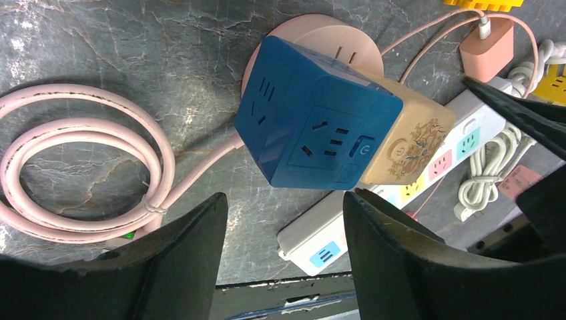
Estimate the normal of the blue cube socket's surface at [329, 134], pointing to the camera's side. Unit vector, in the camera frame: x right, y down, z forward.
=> [0.41, 0.55, -0.73]
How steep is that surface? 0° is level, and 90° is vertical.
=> 2 degrees
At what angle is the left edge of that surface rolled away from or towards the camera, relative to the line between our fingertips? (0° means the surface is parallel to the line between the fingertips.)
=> 24 degrees towards the camera
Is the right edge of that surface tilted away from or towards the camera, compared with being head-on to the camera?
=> away from the camera
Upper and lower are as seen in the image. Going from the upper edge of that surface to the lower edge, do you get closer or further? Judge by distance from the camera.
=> further
